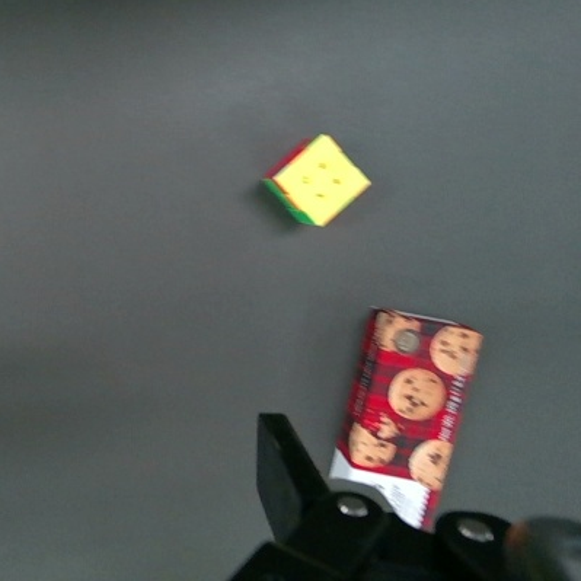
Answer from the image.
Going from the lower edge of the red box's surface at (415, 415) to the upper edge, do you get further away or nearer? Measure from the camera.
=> nearer
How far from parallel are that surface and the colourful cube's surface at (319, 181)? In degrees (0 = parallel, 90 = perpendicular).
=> 5 deg
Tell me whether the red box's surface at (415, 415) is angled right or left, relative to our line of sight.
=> right
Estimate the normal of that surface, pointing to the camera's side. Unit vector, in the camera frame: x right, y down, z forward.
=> (0.26, 0.19, -0.95)
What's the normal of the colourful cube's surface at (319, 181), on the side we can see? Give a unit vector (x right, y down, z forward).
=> (0.17, 0.19, -0.97)
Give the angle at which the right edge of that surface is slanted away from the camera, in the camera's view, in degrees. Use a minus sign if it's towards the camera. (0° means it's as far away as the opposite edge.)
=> 12
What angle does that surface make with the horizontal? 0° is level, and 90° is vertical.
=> 6 deg
